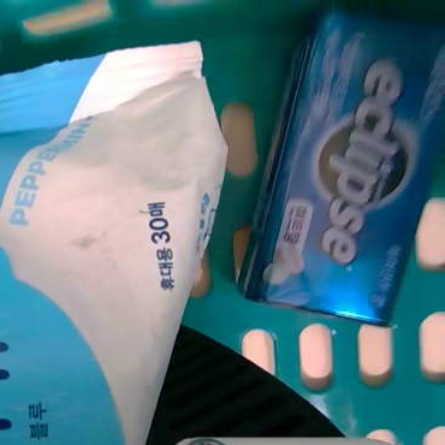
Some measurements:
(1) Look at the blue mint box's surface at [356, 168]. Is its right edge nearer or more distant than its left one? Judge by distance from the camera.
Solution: more distant
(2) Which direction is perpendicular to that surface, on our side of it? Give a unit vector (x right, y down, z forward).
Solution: [0.20, 0.02, -0.98]
